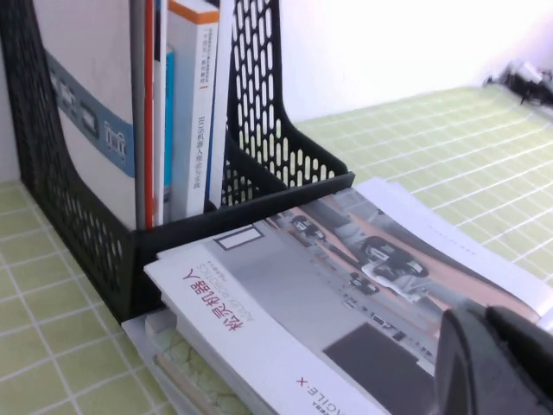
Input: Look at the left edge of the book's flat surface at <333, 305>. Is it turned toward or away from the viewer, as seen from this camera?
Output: toward the viewer
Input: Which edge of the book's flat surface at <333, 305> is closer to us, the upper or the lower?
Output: the lower edge
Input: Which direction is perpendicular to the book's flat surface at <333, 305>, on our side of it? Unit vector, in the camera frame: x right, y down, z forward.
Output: (0.19, -0.82, -0.54)
